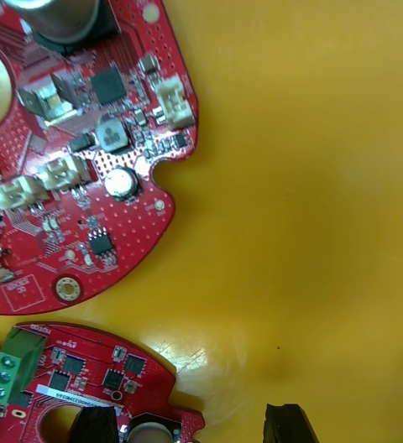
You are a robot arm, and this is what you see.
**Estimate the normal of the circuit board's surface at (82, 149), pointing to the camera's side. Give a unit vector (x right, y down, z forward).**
[-0.02, 0.11, -0.99]

